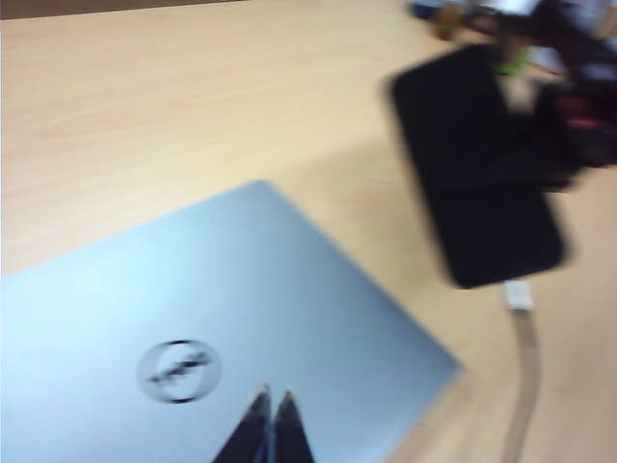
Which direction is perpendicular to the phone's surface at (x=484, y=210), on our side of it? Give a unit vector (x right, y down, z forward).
x=-0.14, y=-0.26, z=-0.95
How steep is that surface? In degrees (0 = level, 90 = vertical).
35°
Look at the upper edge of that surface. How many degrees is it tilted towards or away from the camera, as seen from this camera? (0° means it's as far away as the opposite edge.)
away by 18°
